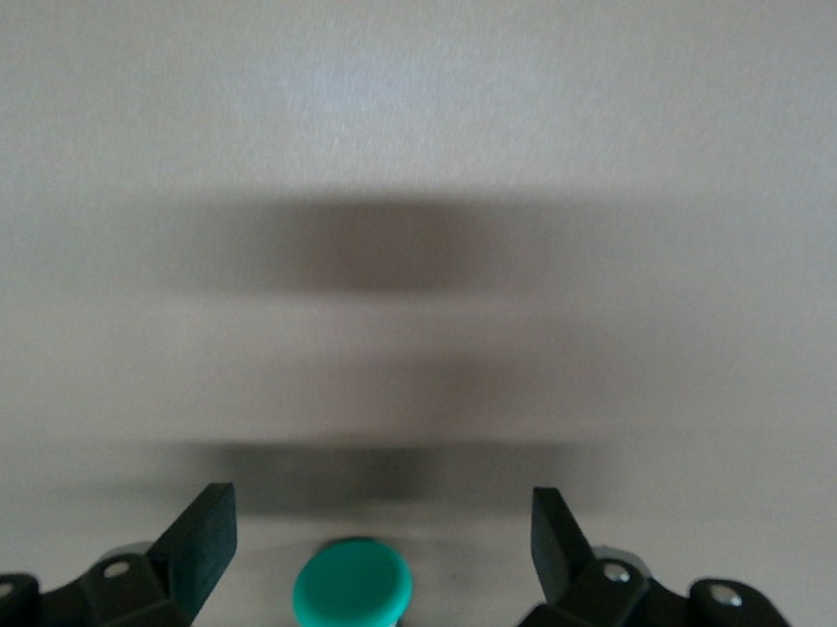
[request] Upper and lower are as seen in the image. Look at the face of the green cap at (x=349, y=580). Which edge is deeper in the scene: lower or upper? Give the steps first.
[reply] Normal (right, down, forward): [-0.03, -0.90, -0.43]
Result: The upper edge.
